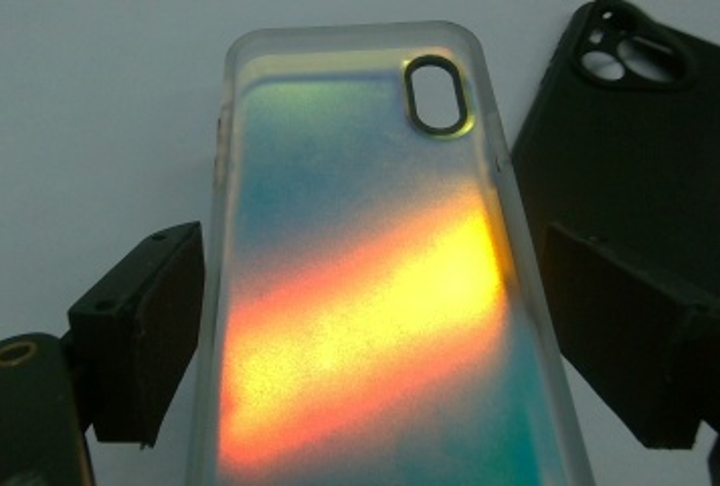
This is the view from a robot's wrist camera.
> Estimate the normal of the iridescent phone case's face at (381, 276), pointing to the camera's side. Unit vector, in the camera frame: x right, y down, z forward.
[0.05, -0.43, -0.90]
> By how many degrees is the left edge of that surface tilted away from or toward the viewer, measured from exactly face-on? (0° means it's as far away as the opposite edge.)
toward the viewer by 6 degrees
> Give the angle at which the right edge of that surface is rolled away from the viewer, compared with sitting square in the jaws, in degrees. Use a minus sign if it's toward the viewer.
-1
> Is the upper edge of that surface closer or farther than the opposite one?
farther
